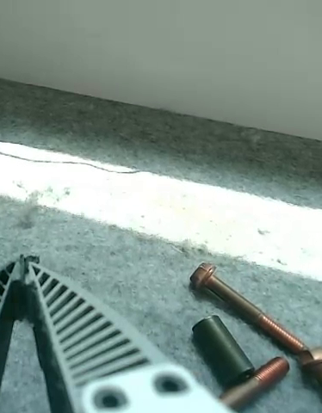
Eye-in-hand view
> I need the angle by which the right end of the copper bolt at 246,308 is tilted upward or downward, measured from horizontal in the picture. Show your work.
Ends: right 304,352; left 195,270
Result: 37 degrees down
